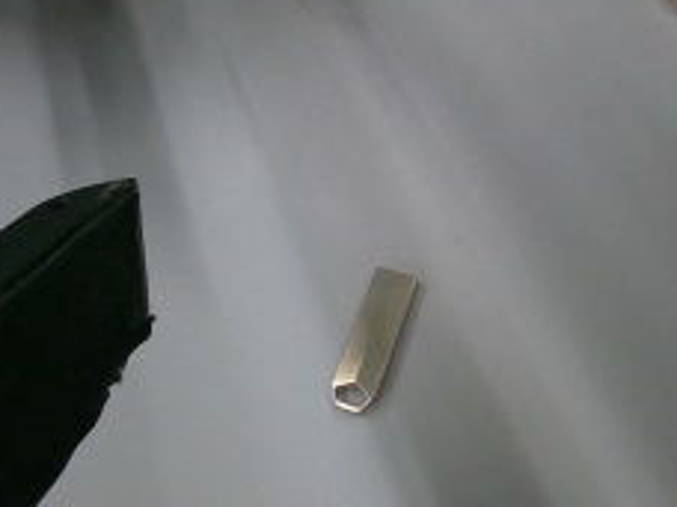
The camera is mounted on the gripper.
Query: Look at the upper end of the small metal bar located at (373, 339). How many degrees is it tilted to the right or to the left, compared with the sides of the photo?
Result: Right by 22°
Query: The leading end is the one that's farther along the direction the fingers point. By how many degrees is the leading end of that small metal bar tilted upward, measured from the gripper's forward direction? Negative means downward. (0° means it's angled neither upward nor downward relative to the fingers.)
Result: 41
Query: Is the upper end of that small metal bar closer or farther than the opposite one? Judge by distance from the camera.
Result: Farther
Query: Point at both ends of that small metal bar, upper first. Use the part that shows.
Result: (400, 272) and (345, 410)
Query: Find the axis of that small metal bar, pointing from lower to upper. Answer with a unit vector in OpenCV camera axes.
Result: x=0.39, y=-0.86, z=0.32
